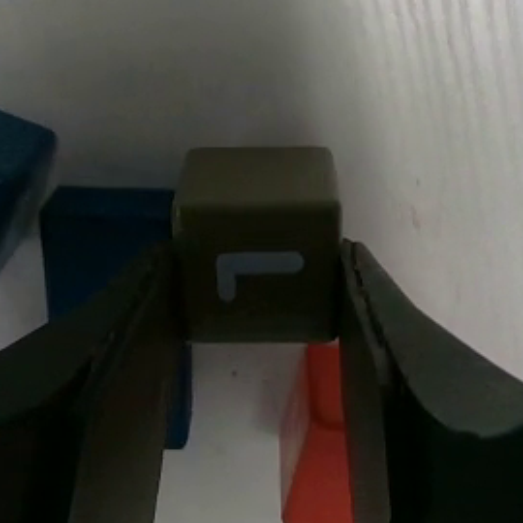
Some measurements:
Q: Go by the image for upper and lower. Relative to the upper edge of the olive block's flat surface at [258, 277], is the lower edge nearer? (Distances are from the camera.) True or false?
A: false
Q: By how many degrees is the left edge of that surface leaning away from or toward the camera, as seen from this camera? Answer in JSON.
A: {"direction": "none", "degrees": 0}
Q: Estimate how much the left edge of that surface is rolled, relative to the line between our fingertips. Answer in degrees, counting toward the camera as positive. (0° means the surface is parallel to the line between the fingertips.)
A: 3
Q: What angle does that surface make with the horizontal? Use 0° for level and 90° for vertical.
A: 2 degrees
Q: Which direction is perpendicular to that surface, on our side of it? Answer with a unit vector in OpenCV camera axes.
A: [0.00, 0.48, -0.88]
